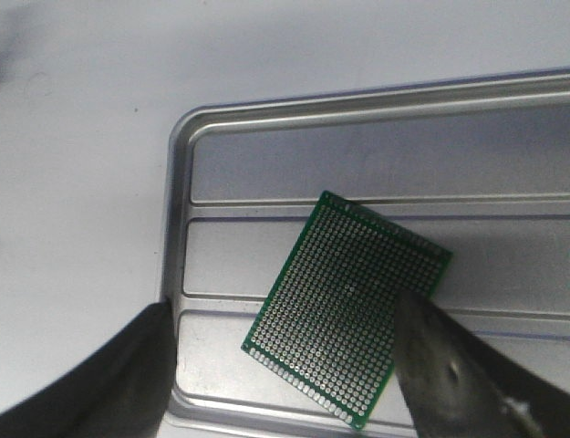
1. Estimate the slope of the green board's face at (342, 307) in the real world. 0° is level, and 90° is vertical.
1°
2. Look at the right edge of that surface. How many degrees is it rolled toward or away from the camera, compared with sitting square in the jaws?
toward by 18°
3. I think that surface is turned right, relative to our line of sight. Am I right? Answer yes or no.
no
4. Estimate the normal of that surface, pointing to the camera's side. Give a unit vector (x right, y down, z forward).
(-0.31, -0.16, -0.94)
